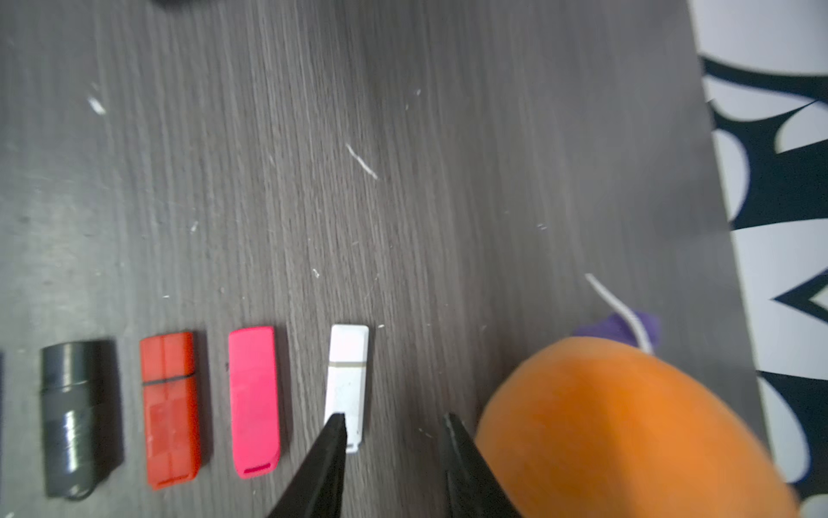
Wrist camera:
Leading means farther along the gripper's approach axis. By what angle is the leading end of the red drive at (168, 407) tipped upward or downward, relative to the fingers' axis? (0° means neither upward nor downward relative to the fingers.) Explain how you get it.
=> Ends: upper (162, 335); lower (175, 486)
Axis, lower to upper (right, down, forward): x=-0.15, y=-0.99, z=0.06
Fingers: x=-0.04, y=-0.44, z=0.90
Result: 60 degrees upward
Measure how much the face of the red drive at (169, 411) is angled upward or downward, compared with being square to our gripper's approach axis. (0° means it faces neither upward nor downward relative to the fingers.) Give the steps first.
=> Normal (right, down, forward): x=0.34, y=-0.11, z=-0.93
Fingers: x=-0.04, y=-0.44, z=0.90
Result: 33 degrees upward
